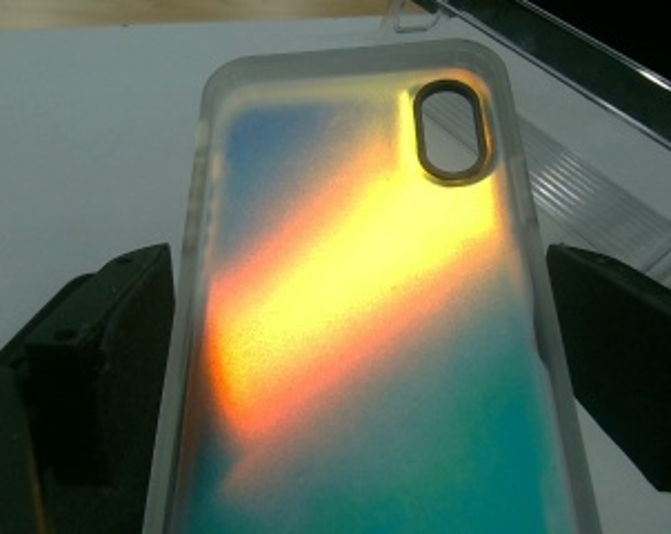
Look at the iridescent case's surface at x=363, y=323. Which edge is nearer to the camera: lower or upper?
Lower

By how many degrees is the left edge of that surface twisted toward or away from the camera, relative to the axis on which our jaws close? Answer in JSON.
{"direction": "away", "degrees": 7}

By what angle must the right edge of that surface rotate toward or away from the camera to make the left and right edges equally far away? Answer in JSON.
{"turn": "away", "degrees": 1}

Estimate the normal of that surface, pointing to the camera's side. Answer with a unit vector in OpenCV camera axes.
(-0.07, -0.34, -0.94)

